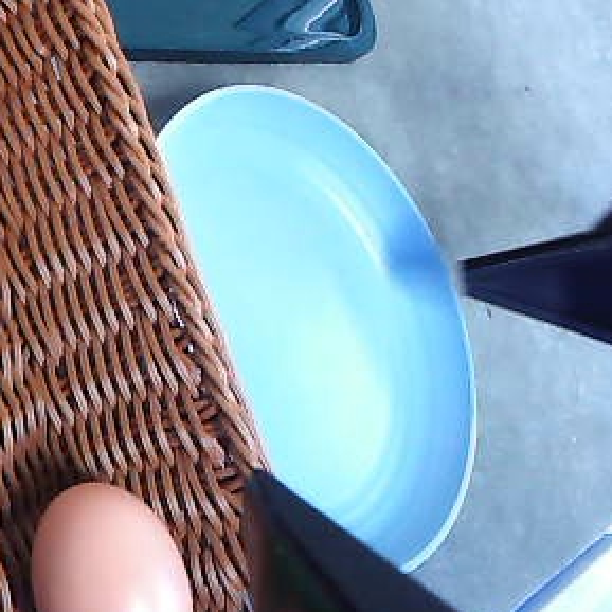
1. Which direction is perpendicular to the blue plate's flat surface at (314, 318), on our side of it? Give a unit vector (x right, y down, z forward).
(0.76, -0.25, -0.60)
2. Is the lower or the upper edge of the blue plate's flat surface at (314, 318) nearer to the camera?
the lower edge
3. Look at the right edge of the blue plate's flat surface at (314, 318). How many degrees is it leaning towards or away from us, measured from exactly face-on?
52° away from us
